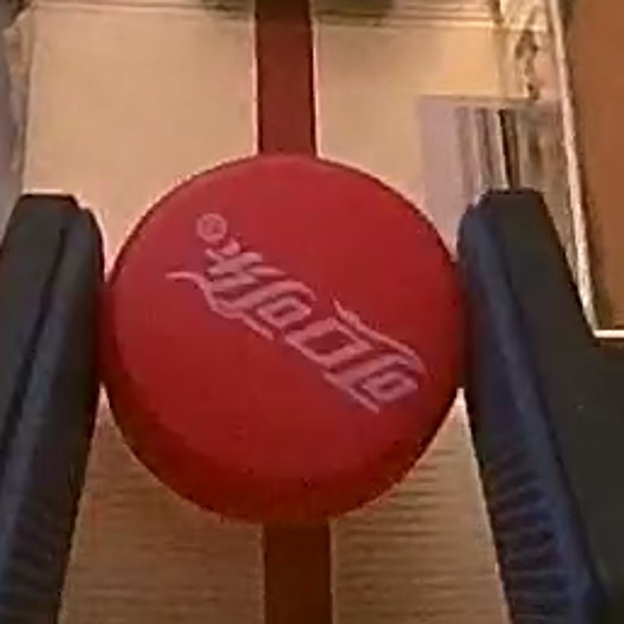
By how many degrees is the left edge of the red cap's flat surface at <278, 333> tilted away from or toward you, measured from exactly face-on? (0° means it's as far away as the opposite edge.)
0 degrees
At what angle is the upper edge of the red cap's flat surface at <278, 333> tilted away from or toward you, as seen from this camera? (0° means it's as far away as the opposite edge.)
20 degrees away
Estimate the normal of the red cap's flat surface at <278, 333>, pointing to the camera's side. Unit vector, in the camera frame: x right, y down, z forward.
[0.01, -0.36, -0.93]
